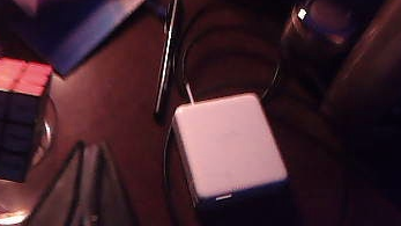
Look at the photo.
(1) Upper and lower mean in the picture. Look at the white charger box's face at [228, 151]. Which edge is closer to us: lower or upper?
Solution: Lower
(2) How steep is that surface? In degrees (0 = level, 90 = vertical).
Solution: 1 degree
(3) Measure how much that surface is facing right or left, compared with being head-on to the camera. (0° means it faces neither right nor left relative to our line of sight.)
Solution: Right by 14 degrees
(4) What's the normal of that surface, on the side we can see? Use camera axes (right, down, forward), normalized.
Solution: [0.19, -0.41, -0.89]
